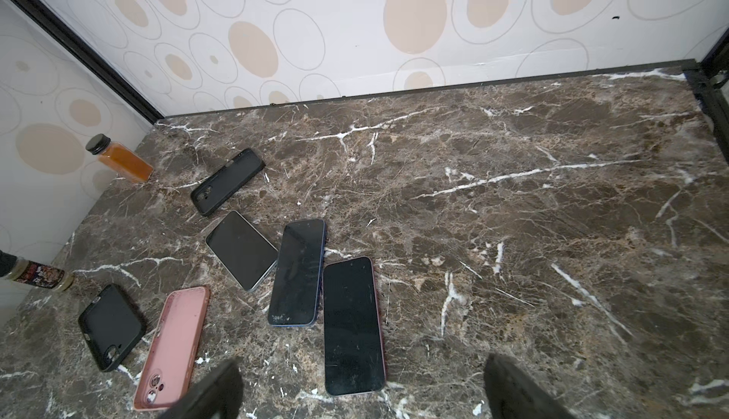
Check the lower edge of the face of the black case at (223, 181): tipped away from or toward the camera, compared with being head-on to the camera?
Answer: Toward the camera.
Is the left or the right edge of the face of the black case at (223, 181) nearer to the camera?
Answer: The right edge.
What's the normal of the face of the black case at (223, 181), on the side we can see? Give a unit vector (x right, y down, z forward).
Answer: [-0.26, -0.51, -0.82]
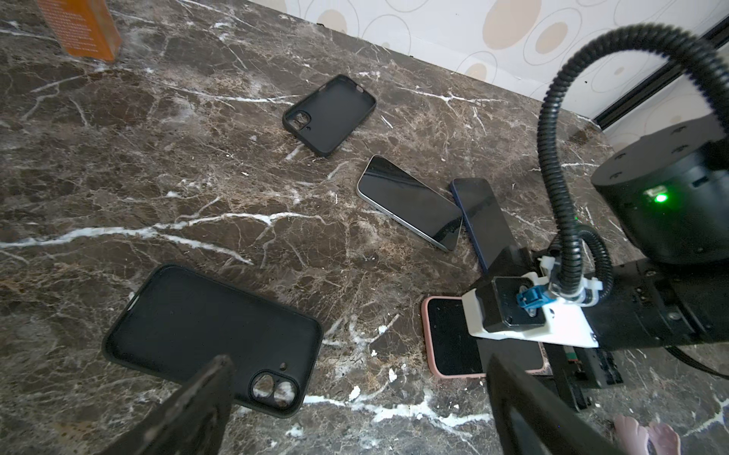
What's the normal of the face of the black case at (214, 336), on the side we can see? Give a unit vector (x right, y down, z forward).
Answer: [0.32, -0.43, -0.84]
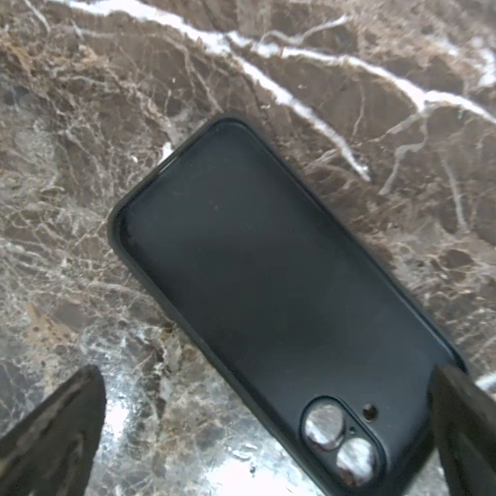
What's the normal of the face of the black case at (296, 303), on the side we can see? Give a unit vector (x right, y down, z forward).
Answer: [0.03, -0.02, -1.00]
